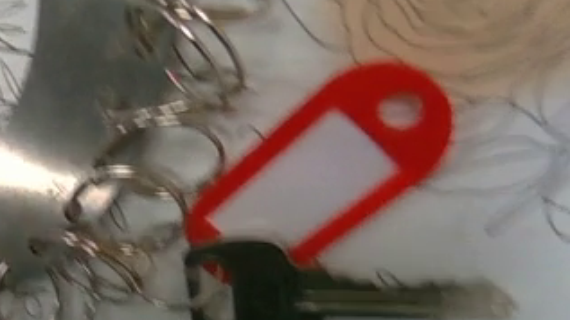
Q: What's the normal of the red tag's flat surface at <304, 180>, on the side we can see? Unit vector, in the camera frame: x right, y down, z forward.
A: (-0.19, 0.23, -0.95)
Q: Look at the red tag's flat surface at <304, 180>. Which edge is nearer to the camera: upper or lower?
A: The upper edge.
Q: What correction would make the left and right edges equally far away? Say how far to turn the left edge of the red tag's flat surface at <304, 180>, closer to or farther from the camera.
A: Turn it 10 deg closer to the camera.
